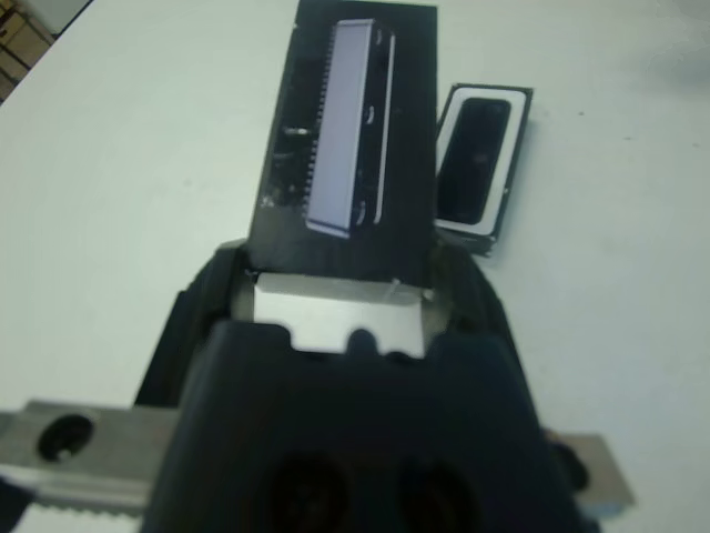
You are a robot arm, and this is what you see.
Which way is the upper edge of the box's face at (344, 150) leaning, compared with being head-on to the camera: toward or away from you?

Away

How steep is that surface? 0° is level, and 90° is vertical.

13 deg

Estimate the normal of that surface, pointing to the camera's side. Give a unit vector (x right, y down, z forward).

x=0.03, y=-0.29, z=-0.96

